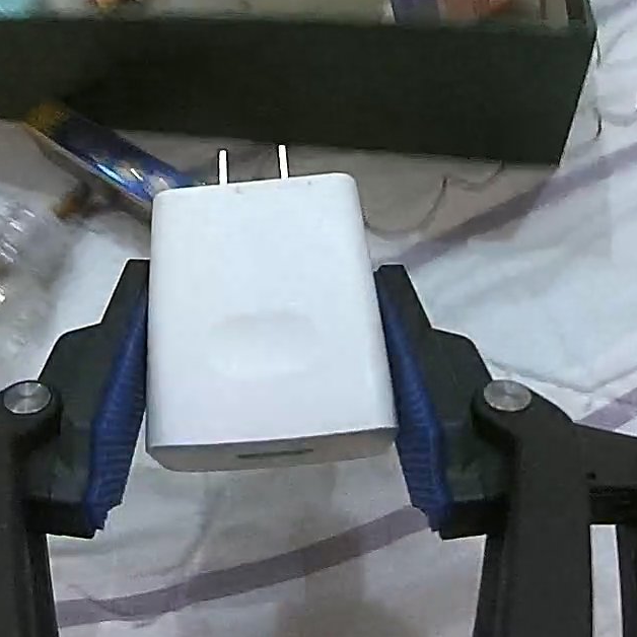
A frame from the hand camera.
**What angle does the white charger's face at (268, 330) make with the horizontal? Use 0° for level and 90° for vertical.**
5 degrees

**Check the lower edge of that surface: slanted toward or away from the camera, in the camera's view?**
toward

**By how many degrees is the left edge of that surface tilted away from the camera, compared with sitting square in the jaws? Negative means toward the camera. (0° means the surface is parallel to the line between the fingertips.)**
6

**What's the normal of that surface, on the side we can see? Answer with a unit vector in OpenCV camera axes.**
(-0.02, -0.35, -0.94)

